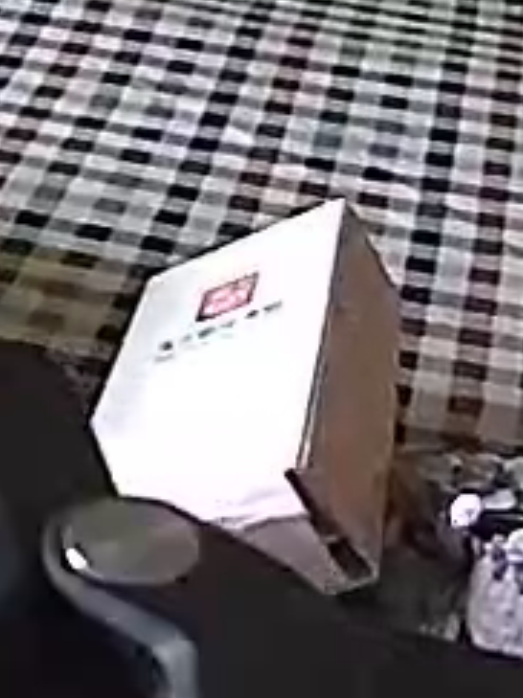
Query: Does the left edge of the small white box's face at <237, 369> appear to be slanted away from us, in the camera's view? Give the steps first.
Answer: Normal (right, down, forward): x=-0.46, y=-0.76, z=-0.45
Result: Yes
